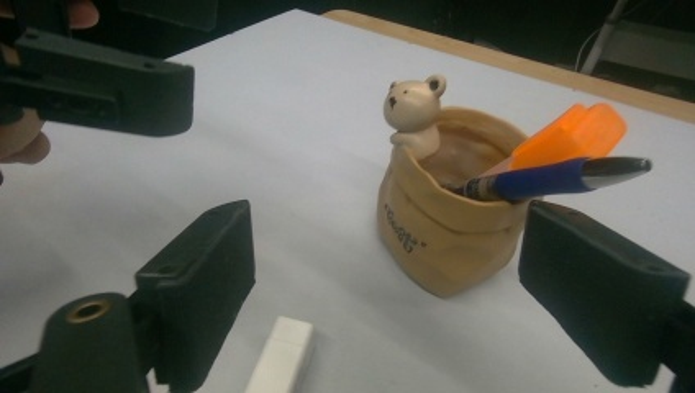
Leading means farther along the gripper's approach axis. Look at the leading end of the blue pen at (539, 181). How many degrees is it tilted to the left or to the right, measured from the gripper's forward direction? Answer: 21 degrees to the left
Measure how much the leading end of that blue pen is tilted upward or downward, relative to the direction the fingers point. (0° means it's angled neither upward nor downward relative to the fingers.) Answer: 23 degrees downward
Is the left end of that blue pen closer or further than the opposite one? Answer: further
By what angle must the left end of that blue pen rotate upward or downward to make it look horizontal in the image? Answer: turn it 8 degrees upward
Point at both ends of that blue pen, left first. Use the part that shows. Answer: (452, 193) and (650, 166)
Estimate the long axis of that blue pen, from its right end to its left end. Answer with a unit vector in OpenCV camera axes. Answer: x=-0.35, y=0.08, z=0.94
